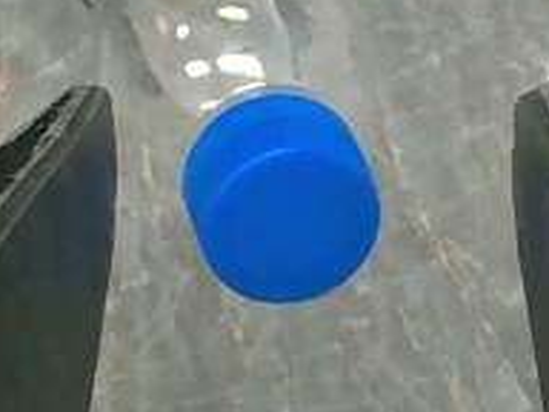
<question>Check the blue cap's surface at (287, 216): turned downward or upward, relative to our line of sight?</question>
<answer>down</answer>
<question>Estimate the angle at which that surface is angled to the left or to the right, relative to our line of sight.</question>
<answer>2 degrees right</answer>
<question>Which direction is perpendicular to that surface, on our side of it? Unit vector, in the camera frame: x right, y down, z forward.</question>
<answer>(0.02, 0.58, -0.82)</answer>
